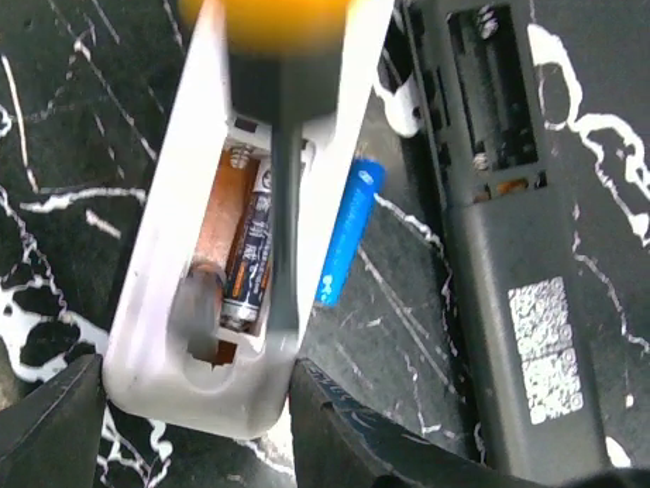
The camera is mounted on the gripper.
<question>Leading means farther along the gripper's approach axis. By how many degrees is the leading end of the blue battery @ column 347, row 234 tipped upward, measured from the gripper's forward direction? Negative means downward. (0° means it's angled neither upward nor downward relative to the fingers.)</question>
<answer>43</answer>
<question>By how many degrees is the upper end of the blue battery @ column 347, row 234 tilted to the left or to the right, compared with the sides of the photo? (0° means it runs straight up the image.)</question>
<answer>18° to the right</answer>
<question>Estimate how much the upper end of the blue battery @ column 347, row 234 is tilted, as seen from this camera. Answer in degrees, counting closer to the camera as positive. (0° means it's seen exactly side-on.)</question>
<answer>-9</answer>
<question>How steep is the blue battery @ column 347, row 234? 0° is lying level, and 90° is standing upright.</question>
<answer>3°</answer>
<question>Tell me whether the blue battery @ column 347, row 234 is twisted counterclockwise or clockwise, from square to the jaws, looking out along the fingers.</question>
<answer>clockwise</answer>
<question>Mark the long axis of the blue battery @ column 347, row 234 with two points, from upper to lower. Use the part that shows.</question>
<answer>column 371, row 160 and column 324, row 304</answer>
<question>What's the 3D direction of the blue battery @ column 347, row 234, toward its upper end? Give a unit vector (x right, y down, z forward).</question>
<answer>(0.30, -0.95, 0.12)</answer>
